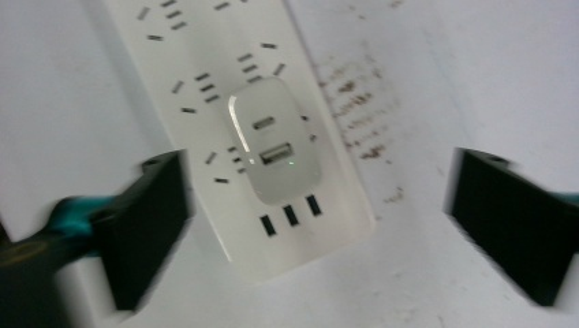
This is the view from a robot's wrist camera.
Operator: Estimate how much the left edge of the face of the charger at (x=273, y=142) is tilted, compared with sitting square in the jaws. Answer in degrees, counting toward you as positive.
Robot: 1
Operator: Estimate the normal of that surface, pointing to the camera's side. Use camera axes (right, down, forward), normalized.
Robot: x=0.03, y=0.10, z=-0.99
